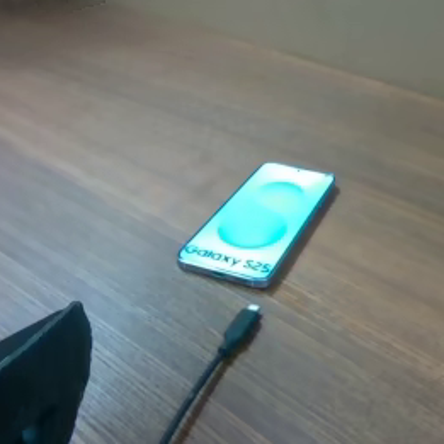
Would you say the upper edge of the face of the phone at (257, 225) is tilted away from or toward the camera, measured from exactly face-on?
away from the camera
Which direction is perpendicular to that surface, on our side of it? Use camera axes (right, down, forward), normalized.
(-0.07, -0.81, -0.58)
